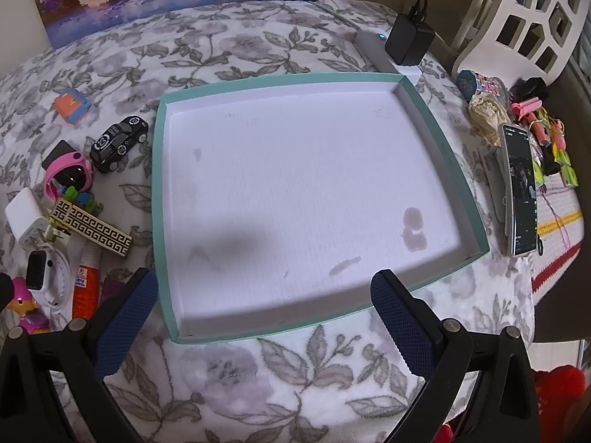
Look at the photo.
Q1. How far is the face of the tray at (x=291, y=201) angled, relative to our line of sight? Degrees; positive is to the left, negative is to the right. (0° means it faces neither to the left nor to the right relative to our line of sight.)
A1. -7

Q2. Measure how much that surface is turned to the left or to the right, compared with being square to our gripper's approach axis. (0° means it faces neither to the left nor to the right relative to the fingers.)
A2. 0°

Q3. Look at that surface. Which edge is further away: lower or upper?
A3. upper

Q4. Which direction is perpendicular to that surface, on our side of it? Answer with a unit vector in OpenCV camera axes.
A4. x=0.13, y=-0.30, z=-0.94

